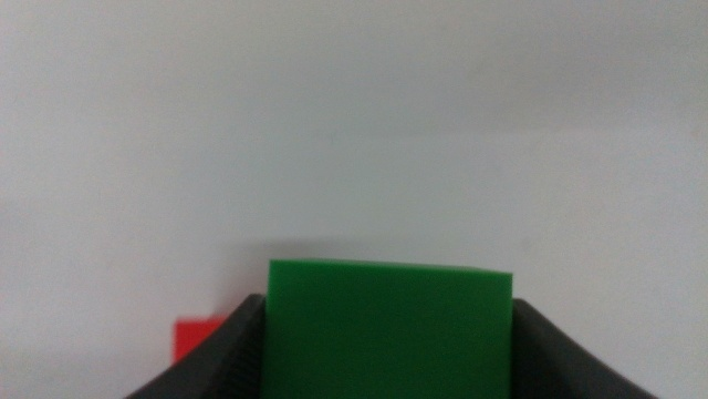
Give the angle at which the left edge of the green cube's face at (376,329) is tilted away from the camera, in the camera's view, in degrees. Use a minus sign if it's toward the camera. -2
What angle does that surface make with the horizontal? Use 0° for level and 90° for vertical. 5 degrees.
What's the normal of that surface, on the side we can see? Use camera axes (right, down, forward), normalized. x=-0.01, y=-0.20, z=-0.98
